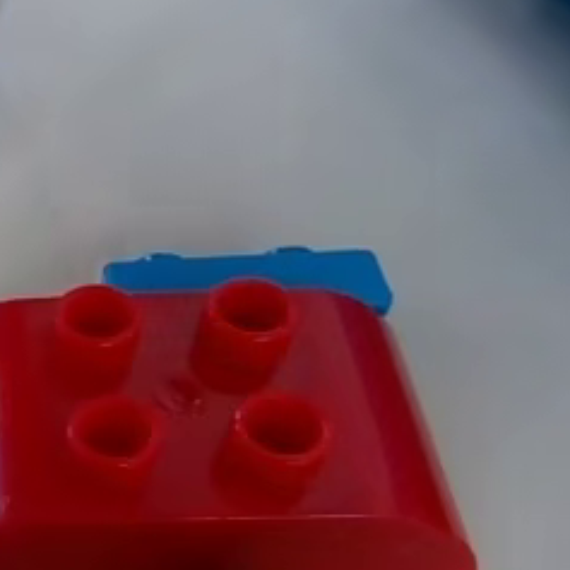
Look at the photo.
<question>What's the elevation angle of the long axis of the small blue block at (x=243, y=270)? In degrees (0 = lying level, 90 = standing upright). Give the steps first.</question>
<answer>Ends: left (x=104, y=274); right (x=397, y=265)
Axis, right to left (right, down, forward): x=-0.92, y=-0.03, z=-0.39
Up: x=0.23, y=-0.70, z=-0.67
Result: 4 degrees</answer>
